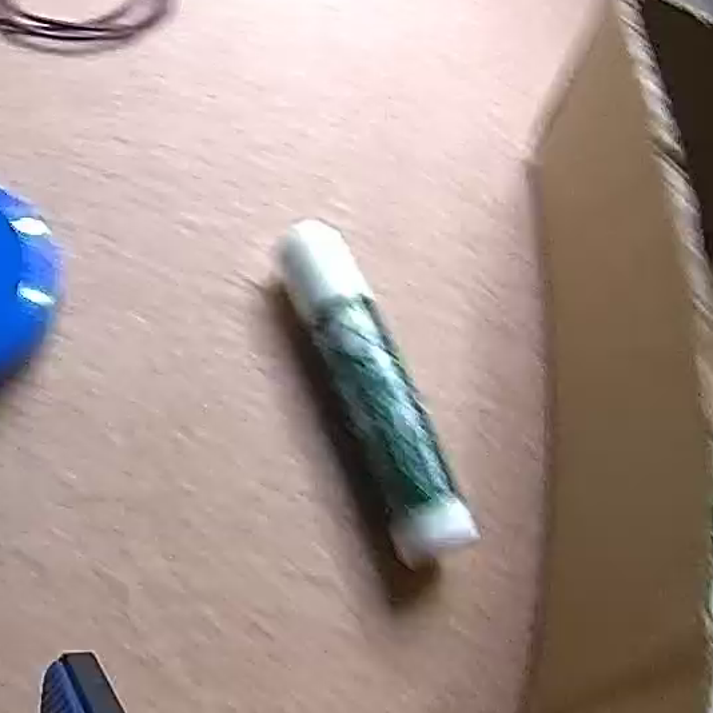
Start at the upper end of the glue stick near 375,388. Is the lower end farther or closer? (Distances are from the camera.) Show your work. Ends: lower 439,559; upper 295,223
Axis, upper to lower (right, down, forward): [0.40, 0.85, -0.33]
Result: closer
